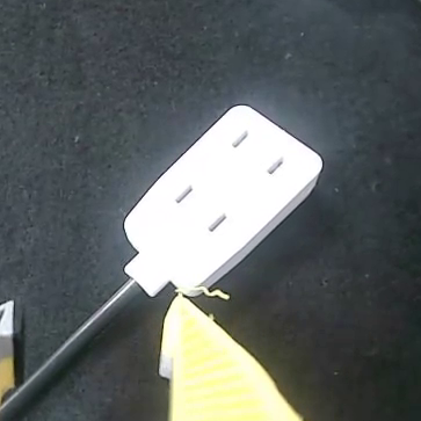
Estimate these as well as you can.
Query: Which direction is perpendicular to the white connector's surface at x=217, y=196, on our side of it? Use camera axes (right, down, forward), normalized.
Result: [0.01, -0.29, -0.96]
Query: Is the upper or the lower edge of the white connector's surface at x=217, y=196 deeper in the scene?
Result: upper
